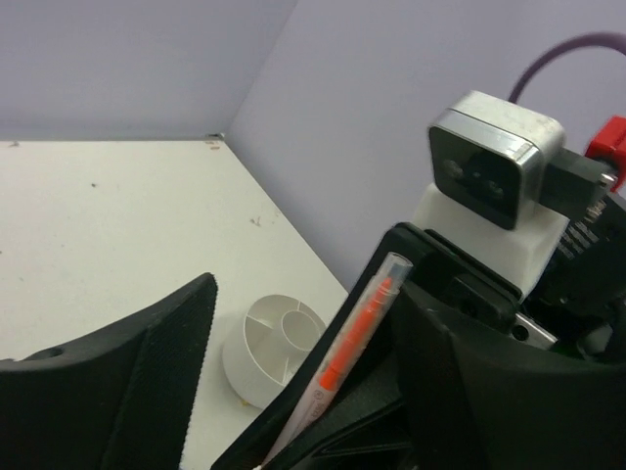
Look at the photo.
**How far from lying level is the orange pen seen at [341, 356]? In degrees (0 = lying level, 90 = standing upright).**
53 degrees

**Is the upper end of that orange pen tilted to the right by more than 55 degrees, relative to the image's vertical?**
No

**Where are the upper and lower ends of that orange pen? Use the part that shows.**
[403, 256] and [270, 468]

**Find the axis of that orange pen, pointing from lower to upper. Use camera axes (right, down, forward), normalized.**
(0.54, -0.84, 0.07)

